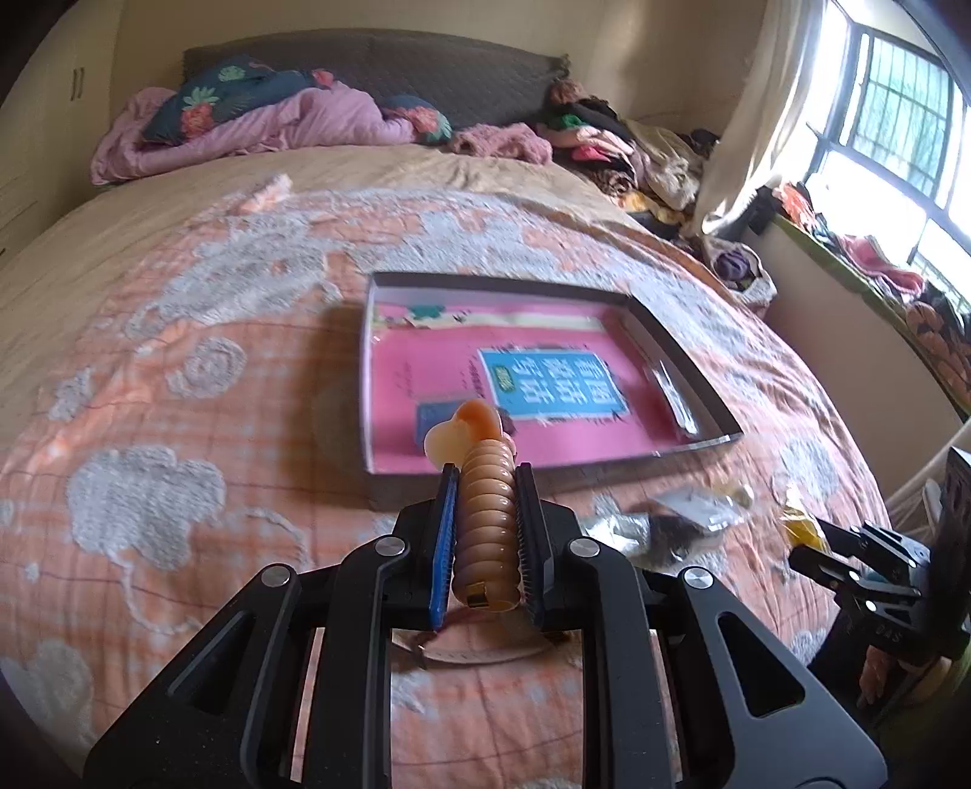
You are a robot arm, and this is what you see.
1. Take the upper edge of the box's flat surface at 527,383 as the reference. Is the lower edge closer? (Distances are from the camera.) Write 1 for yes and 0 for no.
1
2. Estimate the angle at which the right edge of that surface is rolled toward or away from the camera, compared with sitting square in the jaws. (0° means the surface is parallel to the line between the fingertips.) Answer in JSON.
{"direction": "away", "degrees": 11}
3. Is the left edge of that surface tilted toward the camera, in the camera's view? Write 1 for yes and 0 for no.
1
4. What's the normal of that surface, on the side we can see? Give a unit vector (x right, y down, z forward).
x=0.20, y=-0.70, z=-0.68
